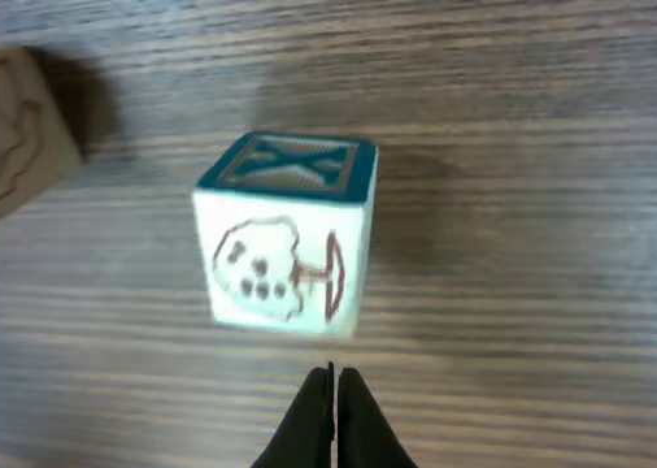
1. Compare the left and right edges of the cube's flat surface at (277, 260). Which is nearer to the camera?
The right edge.
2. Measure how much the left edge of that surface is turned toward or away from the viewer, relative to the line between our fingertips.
9 deg away from the viewer.
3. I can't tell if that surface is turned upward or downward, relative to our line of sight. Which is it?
Downward.
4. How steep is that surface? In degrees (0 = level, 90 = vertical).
4 deg.
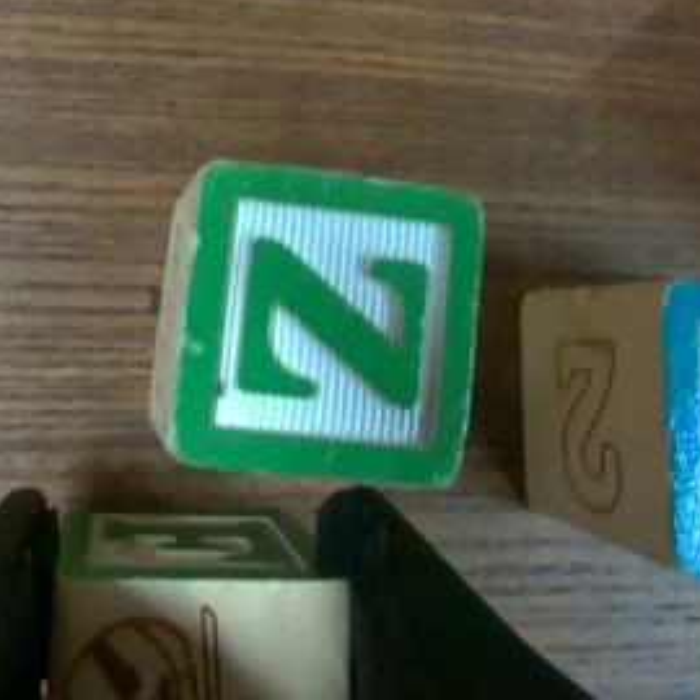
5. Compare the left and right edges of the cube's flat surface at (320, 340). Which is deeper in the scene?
The right edge.
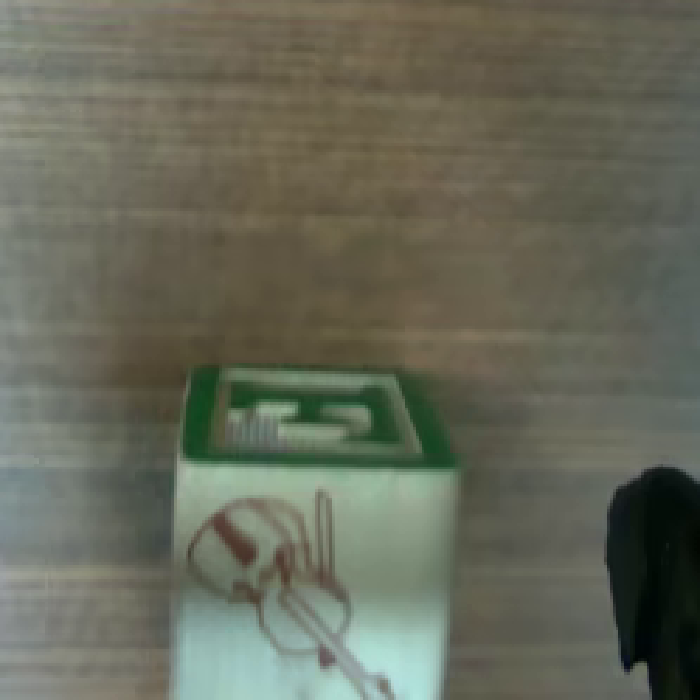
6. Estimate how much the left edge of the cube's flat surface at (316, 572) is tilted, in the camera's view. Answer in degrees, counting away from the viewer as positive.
-5
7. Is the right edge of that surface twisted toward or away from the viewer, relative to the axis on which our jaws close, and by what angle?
4 deg away from the viewer.
